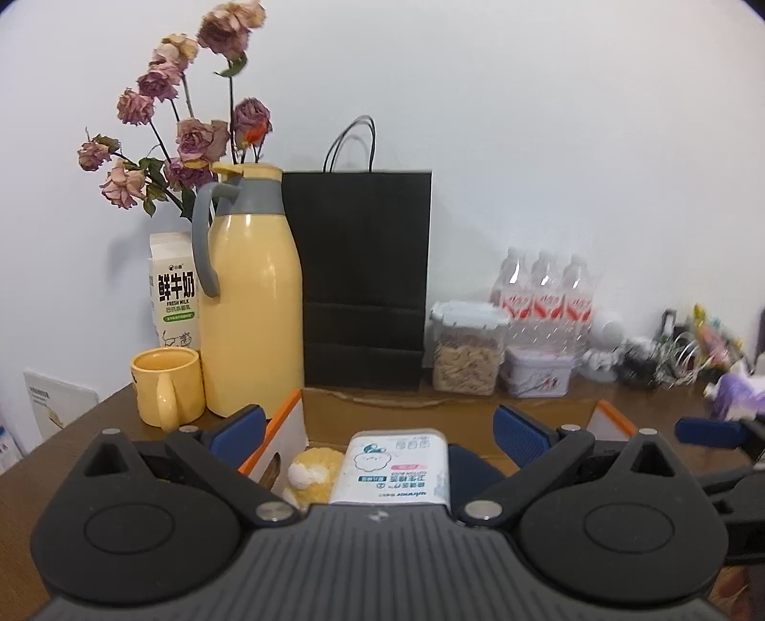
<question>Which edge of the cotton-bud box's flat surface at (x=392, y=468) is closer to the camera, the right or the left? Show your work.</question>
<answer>Normal (right, down, forward): x=-0.13, y=-0.94, z=-0.30
Result: Right</answer>
